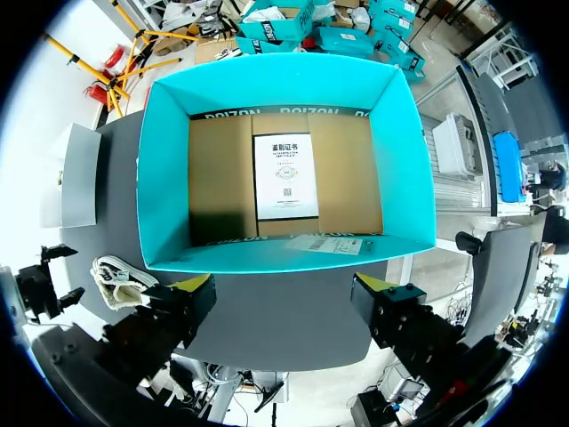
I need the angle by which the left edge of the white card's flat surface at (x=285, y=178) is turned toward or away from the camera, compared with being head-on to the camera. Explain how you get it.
Normal (right, down, forward): [0.00, 0.03, -1.00]
Result: 1° toward the camera

